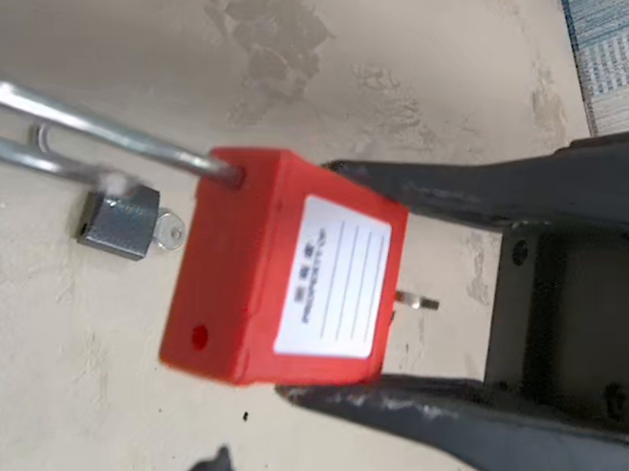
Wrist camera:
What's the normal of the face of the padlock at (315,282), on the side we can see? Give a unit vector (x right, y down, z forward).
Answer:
x=0.74, y=0.10, z=-0.66
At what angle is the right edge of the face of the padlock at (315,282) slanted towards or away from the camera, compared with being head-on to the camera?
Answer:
Away from the camera by 49°
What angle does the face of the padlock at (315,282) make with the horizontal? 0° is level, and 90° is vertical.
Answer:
16°
